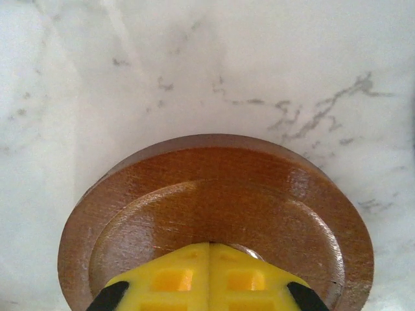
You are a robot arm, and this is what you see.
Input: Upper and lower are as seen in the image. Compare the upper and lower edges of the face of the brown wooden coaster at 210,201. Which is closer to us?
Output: The upper edge.
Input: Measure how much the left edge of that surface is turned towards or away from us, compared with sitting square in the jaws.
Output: 0°.
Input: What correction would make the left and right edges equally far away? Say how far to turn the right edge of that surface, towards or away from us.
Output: 0°.
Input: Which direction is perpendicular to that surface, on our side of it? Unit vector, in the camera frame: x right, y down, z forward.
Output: (0.00, 0.35, -0.94)
